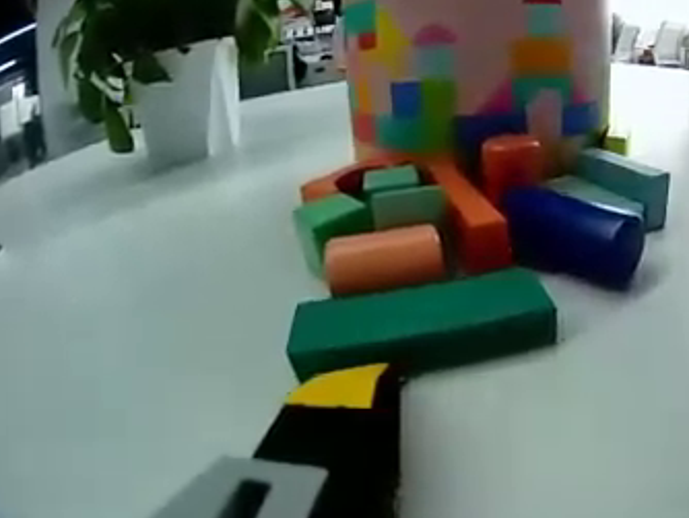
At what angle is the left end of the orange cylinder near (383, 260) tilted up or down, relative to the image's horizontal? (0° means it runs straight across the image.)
10 deg down
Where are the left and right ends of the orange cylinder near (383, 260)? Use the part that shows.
(324, 270) and (442, 249)
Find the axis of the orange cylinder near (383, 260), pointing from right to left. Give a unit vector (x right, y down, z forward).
[-0.98, 0.17, 0.13]
